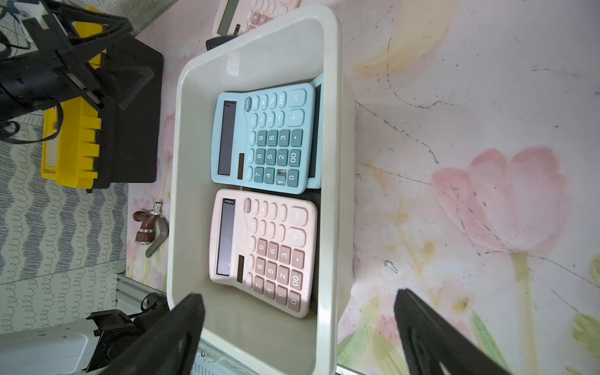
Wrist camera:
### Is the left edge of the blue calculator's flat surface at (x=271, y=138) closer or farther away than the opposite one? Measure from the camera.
farther away

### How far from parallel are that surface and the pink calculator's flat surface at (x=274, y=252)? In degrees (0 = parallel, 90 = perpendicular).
1 degree

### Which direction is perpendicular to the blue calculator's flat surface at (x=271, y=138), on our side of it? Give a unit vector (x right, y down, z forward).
(-0.50, -0.02, -0.86)

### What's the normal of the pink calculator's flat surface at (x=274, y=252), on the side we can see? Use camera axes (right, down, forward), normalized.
(-0.51, -0.04, -0.86)

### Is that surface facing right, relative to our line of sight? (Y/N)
N

